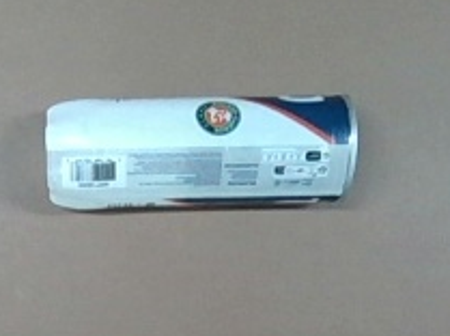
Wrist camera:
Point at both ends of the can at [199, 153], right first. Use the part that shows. [357, 153] and [46, 154]
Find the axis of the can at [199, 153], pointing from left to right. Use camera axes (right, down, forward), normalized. (0.99, 0.02, 0.15)
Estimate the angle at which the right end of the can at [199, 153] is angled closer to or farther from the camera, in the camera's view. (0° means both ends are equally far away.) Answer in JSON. {"direction": "farther", "degrees": 7}
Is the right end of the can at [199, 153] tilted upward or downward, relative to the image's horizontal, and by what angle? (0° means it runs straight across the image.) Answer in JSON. {"direction": "none", "degrees": 0}
